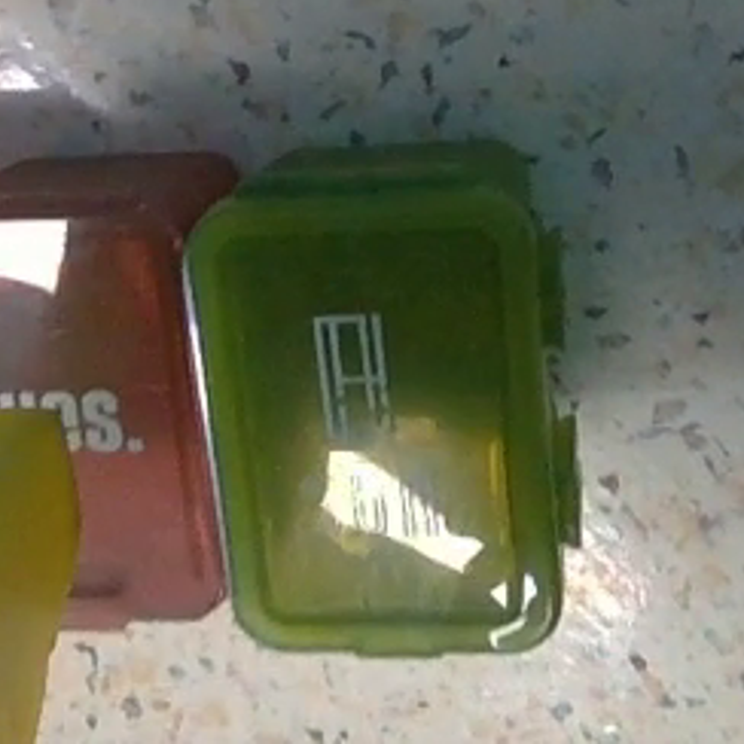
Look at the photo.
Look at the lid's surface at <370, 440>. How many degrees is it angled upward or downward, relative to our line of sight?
30° down.

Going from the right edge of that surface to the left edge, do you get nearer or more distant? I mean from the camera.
More distant.

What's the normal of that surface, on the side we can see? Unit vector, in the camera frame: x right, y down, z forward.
[-0.18, 0.44, -0.88]

